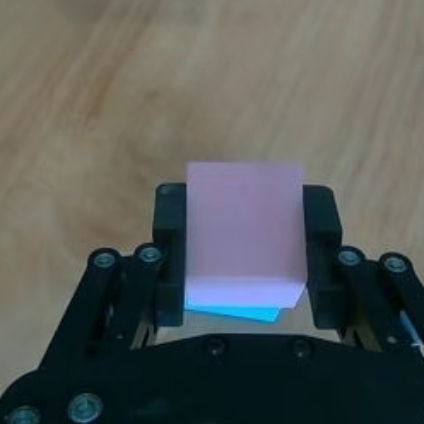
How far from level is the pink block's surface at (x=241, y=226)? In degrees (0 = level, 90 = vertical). 6°
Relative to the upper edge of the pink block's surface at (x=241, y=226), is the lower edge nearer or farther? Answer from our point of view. nearer
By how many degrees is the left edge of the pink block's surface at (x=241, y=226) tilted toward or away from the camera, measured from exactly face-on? 2° toward the camera
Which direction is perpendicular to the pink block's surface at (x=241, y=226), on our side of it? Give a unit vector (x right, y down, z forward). x=0.00, y=-0.43, z=-0.90
